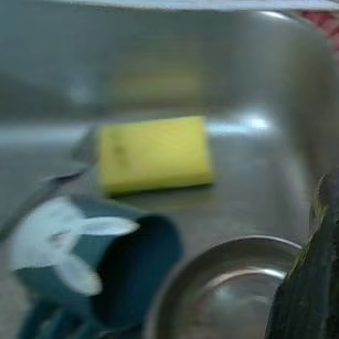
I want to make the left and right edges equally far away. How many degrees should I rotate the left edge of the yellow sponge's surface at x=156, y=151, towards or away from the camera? turn it towards the camera by 3°
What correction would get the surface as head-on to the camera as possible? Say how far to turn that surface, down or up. turn it down by 29°
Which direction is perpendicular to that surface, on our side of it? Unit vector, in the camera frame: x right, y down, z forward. x=-0.03, y=-0.46, z=-0.89
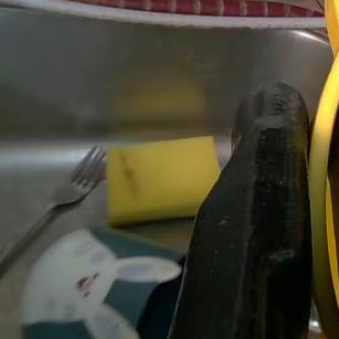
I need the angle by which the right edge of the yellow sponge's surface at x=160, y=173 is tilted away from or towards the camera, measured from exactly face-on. away from the camera by 4°
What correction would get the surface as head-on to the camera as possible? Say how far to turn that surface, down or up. turn it down by 32°
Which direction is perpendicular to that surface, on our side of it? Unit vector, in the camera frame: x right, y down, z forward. x=0.07, y=-0.54, z=-0.84
